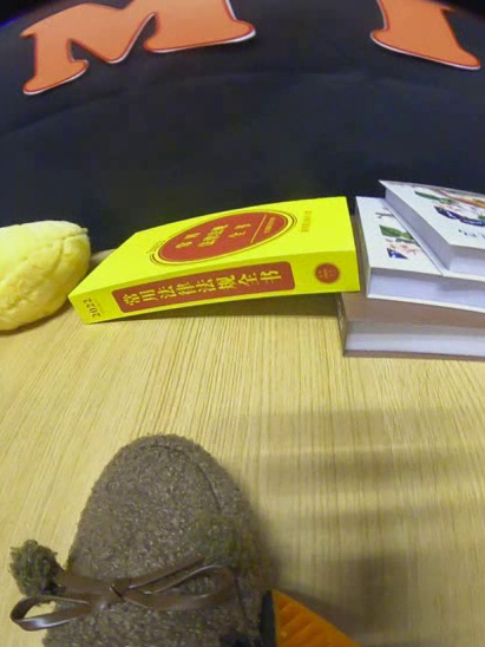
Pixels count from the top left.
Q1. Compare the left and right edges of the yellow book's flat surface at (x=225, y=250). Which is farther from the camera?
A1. Left.

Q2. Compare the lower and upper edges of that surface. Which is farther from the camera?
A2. Upper.

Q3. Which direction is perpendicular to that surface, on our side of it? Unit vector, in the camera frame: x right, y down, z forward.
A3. [-0.26, -0.79, -0.55]

